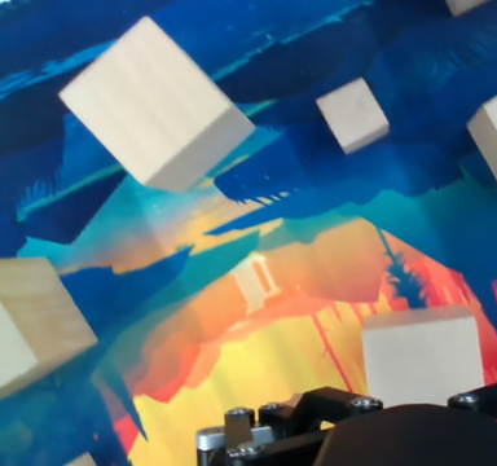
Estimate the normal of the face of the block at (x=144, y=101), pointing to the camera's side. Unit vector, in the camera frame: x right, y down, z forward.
(-0.24, 0.00, -0.97)
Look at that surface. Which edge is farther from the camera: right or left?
left
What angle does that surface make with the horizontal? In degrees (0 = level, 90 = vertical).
0°
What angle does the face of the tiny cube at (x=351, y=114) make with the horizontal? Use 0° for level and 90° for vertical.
1°
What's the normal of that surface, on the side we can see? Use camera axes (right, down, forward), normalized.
(-0.21, -0.01, -0.98)
